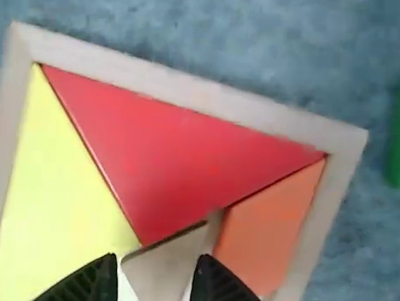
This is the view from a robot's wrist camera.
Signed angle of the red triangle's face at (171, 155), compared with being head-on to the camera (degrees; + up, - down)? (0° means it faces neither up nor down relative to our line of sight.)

-3

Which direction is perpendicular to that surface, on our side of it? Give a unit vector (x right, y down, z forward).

(0.12, 0.05, -0.99)

